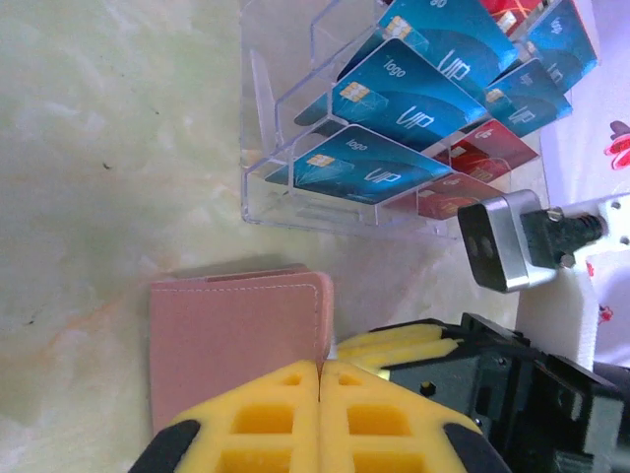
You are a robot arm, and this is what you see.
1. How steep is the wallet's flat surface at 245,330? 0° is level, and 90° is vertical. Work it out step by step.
Normal (right, down, forward): x=-0.52, y=-0.04, z=-0.85
Up: x=0.72, y=-0.12, z=-0.69
Result: 78°.
